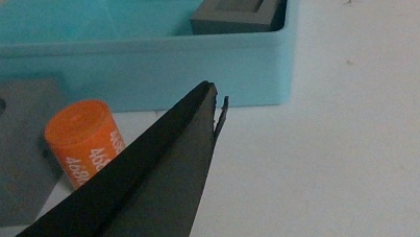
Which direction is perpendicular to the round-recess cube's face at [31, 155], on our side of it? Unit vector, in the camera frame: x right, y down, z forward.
[0.96, 0.02, -0.28]
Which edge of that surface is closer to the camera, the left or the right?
the left edge
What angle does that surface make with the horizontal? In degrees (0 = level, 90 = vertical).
89 degrees
